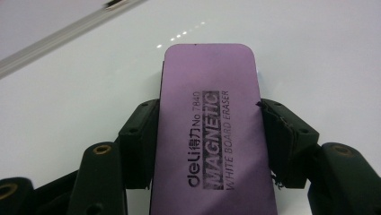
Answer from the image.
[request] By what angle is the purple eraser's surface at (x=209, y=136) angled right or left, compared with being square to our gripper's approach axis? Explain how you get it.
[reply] Normal (right, down, forward): [-0.01, -0.41, -0.91]
Fingers: [0.00, -0.30, 0.95]
Result: left by 1 degree
